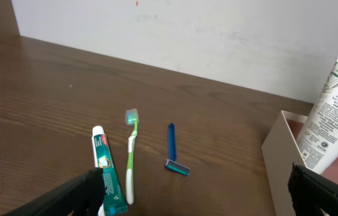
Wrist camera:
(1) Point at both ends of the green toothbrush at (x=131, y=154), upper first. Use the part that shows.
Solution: (x=134, y=108) and (x=128, y=204)
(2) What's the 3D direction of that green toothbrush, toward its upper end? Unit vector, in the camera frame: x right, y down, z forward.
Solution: (-0.10, -0.57, 0.82)
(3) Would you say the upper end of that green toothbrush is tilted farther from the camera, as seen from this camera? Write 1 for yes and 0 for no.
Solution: 1
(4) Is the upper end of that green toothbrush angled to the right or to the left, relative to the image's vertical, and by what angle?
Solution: To the right by 4 deg.
